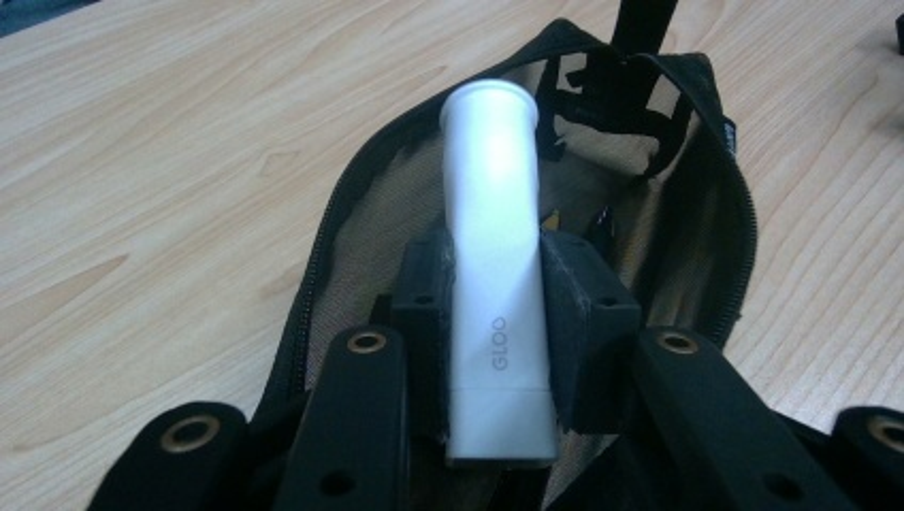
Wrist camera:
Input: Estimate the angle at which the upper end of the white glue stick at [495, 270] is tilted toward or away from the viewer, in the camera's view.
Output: 22° away
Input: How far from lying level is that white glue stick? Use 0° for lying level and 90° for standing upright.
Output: 9°
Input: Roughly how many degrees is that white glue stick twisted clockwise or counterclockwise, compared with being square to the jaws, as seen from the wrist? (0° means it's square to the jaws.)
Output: 0°
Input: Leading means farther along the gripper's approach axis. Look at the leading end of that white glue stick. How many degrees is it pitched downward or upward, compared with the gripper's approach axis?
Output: 52° up
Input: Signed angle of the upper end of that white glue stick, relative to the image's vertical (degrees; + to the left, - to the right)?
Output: 2
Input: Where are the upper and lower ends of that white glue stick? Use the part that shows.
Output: [488, 80] and [502, 465]
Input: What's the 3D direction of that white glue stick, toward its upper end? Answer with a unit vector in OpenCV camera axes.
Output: (0.00, -0.93, 0.36)
